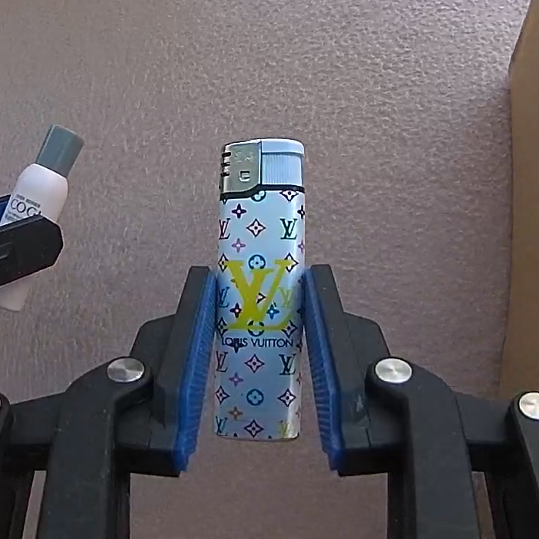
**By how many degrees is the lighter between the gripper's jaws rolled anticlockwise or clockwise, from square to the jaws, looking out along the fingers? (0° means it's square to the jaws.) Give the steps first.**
Ends: upper x=262, y=138; lower x=256, y=440
Axis, lower to upper (right, down, forward): x=0.02, y=-1.00, z=0.04
Fingers: x=-0.02, y=-0.47, z=0.88
Result: Clockwise by 1 degree

